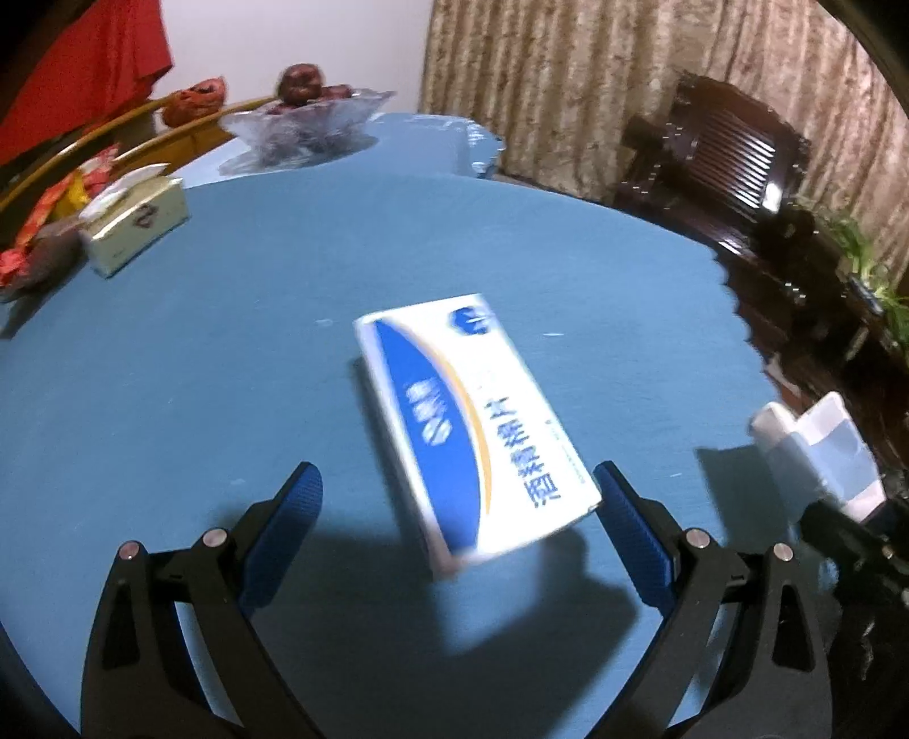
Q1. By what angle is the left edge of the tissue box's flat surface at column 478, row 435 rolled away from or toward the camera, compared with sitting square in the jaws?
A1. toward by 3°

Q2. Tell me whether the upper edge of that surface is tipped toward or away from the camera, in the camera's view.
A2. away

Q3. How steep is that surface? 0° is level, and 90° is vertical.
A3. 4°

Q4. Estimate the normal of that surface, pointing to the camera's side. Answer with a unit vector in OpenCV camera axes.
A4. x=0.05, y=-0.60, z=-0.80

